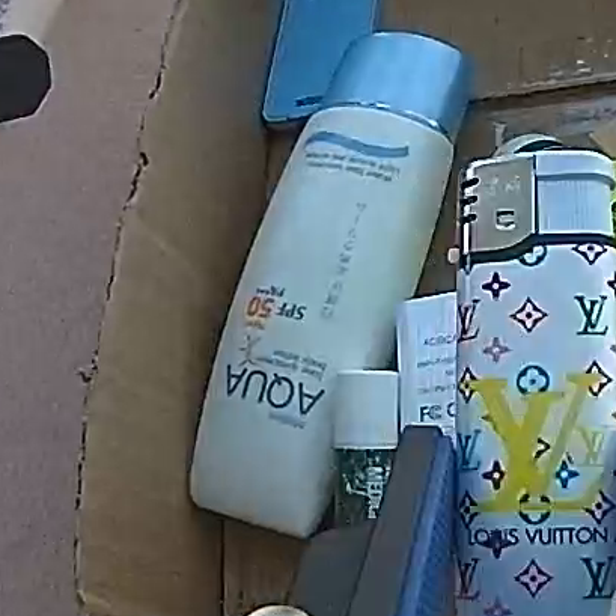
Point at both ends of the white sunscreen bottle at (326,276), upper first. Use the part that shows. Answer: (432,37) and (228,519)
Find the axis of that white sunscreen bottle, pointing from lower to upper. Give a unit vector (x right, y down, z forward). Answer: x=0.38, y=-0.89, z=0.23
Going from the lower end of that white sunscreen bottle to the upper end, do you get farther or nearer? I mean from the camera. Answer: farther
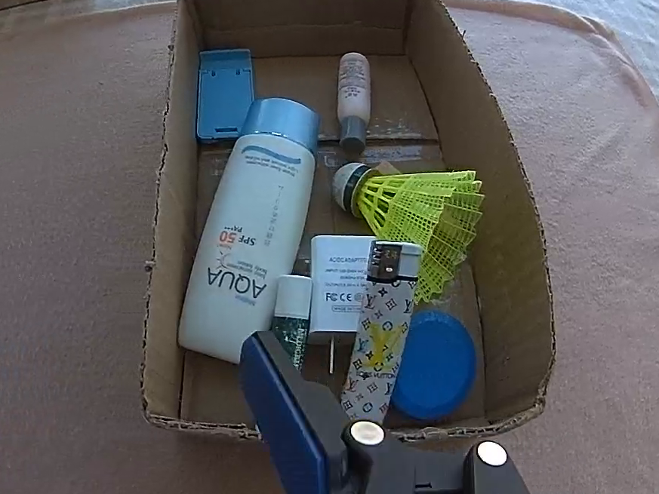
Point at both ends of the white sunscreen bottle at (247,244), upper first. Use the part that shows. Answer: (284,129) and (204,357)
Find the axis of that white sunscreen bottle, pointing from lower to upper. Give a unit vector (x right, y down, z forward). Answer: x=0.24, y=-0.88, z=0.41
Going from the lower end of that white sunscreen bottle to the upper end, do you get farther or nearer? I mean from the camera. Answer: farther
